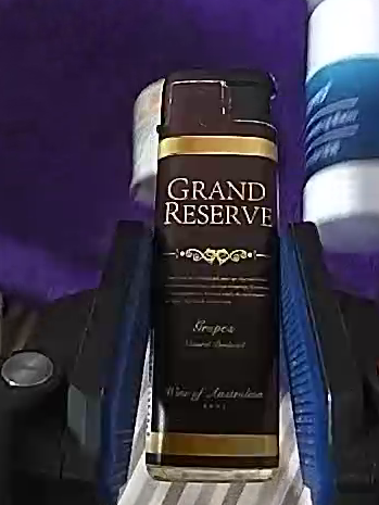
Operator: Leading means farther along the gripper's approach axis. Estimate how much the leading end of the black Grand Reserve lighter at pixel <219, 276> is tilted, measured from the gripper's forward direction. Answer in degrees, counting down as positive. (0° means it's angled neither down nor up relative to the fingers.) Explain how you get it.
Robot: Ends: upper <217, 71>; lower <221, 480>
Axis, lower to upper (right, down, forward): (0.01, -0.97, 0.26)
Fingers: (0.03, -0.51, 0.86)
Result: -44
